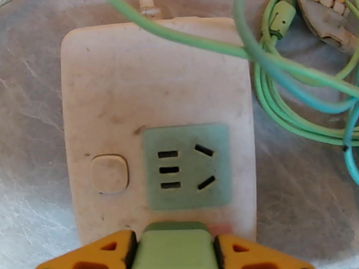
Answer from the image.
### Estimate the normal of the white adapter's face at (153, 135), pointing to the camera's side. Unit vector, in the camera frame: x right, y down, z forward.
x=0.07, y=0.06, z=-1.00

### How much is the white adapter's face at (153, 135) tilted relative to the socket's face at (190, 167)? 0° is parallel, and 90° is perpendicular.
0°

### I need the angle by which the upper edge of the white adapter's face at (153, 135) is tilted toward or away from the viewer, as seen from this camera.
Toward by 4°

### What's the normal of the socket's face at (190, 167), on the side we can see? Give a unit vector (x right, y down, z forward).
x=0.08, y=0.06, z=-1.00

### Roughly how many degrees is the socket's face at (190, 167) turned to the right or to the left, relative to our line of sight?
Right by 7°

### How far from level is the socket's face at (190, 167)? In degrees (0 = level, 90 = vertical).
1°

